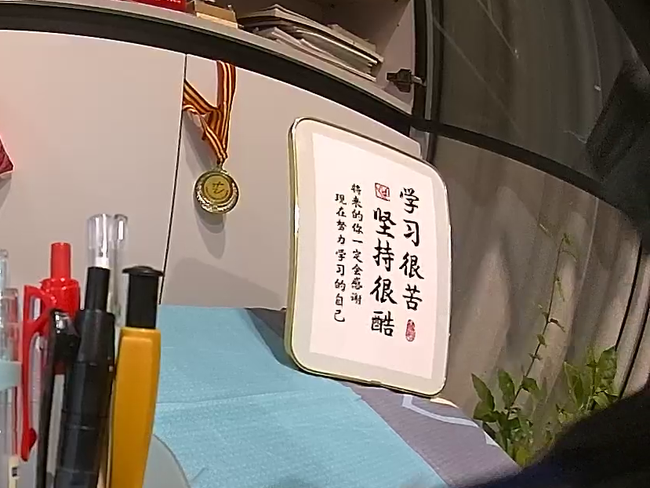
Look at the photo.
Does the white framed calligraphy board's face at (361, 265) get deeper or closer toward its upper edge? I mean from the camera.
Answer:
deeper
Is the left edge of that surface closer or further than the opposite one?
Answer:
closer
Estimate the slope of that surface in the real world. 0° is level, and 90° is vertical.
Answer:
65°
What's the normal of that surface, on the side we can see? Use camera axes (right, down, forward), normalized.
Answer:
x=0.47, y=-0.21, z=-0.85
